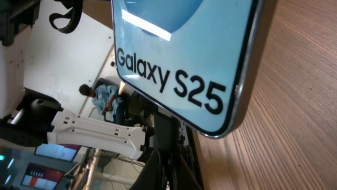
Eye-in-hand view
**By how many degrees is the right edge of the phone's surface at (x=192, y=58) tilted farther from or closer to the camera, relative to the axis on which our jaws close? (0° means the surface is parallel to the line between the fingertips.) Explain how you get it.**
Normal (right, down, forward): (-0.74, 0.20, -0.64)
Line between the fingertips: (1.00, 0.01, 0.00)
Result: 48° closer

